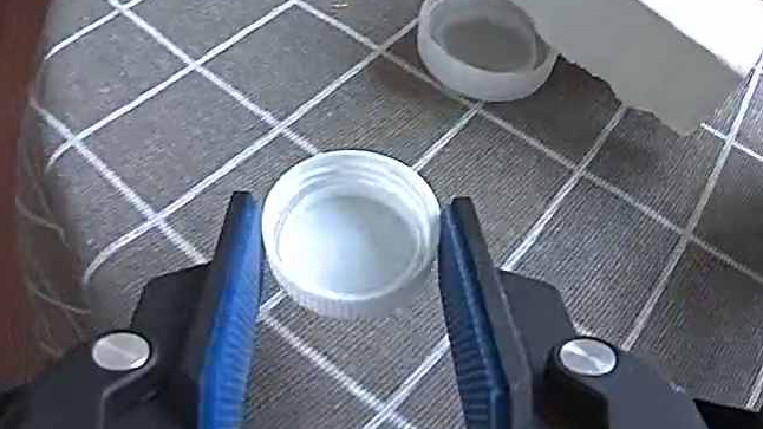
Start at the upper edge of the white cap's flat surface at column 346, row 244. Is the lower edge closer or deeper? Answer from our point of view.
closer

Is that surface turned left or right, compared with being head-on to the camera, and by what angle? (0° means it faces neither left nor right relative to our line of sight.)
right by 3 degrees

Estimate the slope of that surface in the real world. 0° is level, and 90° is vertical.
15 degrees

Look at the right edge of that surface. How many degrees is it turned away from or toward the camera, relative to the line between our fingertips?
away from the camera by 2 degrees

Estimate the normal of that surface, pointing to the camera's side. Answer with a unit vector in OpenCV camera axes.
(0.09, -0.36, -0.93)

